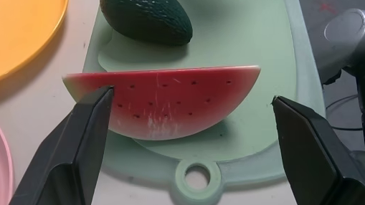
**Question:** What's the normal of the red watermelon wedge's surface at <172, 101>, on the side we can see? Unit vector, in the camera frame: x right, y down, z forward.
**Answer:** [0.10, 0.62, -0.78]

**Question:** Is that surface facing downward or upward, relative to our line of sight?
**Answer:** down

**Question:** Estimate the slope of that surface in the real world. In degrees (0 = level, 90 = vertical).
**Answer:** 67°

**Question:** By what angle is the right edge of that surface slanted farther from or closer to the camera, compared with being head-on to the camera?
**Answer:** farther by 5°

